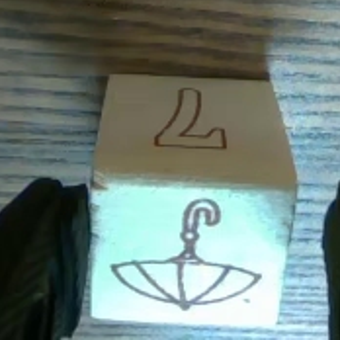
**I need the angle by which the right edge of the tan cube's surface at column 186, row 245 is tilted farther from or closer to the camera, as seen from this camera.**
3 degrees farther.

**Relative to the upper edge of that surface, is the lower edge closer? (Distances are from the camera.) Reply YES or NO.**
NO

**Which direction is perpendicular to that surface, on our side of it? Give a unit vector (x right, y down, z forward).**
(0.02, 0.54, -0.84)

